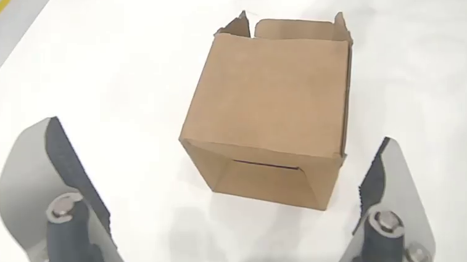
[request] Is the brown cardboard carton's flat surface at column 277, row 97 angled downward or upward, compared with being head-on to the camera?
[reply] Up.
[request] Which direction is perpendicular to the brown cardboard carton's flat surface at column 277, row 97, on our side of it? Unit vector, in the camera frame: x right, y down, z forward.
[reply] x=-0.14, y=-0.50, z=-0.85
